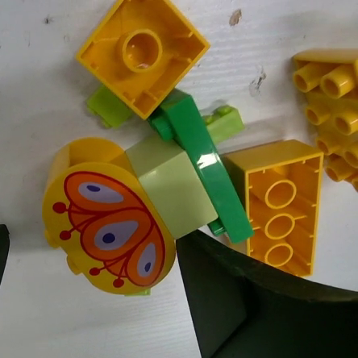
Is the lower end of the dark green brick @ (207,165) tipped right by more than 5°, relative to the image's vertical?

Yes

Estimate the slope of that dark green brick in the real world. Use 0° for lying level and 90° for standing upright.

2°

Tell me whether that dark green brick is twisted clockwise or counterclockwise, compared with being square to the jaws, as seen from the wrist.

Counterclockwise

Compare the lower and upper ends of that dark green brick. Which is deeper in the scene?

Lower

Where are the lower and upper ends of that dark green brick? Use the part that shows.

(245,240) and (169,93)

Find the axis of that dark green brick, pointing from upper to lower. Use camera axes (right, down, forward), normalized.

x=0.44, y=0.78, z=0.45

